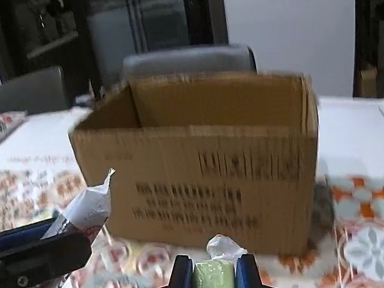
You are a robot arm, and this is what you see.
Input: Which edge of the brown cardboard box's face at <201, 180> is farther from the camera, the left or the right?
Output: The left edge.
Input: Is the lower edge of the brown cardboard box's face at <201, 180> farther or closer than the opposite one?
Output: Farther.
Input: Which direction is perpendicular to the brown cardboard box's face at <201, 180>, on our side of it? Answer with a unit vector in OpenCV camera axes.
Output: (-0.28, 0.53, -0.80)
